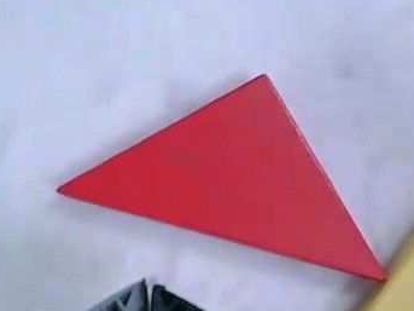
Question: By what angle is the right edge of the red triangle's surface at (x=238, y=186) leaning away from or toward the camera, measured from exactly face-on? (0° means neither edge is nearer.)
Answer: 7° away from the camera.

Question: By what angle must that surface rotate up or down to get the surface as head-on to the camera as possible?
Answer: Turn it 9° down.

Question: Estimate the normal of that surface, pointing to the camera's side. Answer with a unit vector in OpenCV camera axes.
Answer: x=0.06, y=-0.21, z=-0.98

